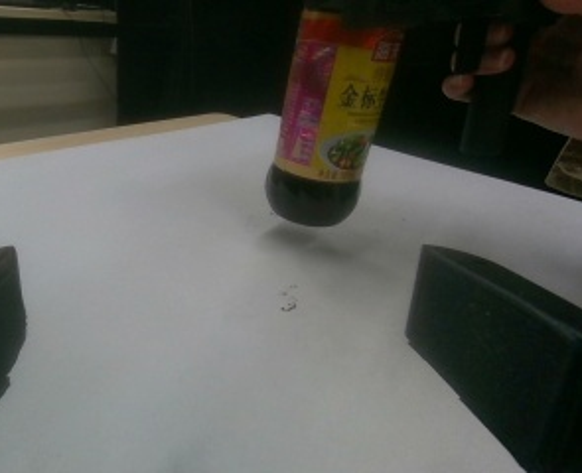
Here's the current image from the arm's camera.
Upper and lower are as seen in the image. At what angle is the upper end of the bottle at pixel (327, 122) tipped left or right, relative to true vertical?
2 deg left

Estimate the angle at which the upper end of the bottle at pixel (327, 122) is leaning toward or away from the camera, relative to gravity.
3 deg away from the camera

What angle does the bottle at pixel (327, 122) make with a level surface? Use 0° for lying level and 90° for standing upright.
87 deg

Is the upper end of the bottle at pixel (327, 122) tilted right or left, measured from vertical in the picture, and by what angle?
14 deg right

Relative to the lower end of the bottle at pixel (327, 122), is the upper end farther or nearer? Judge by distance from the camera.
Nearer

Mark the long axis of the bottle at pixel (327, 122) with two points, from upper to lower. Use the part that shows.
(357, 5) and (301, 224)

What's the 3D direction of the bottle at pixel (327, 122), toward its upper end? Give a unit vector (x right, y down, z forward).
x=0.21, y=-0.89, z=-0.41

